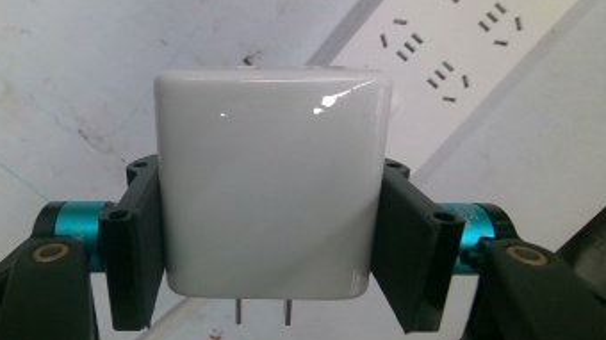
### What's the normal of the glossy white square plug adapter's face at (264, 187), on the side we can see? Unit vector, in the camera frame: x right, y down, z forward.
[0.15, 0.25, -0.96]

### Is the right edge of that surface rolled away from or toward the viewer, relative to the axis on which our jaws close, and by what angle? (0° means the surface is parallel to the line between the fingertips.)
2 deg toward the viewer

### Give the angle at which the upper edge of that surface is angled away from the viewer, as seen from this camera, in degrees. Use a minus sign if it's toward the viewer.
-17

